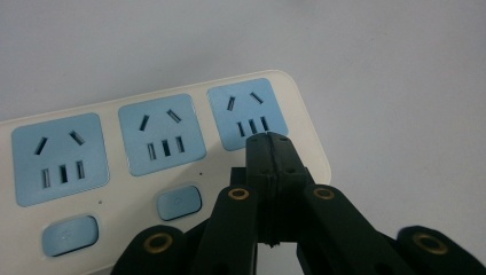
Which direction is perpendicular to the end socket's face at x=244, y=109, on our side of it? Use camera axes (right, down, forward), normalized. [0.18, -0.31, -0.93]
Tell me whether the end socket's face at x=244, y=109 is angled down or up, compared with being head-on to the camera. Up
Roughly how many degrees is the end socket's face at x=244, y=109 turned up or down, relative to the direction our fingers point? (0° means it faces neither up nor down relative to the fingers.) 36 degrees up
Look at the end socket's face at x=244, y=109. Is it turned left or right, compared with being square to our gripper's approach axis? Right
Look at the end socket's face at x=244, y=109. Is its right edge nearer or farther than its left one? Farther
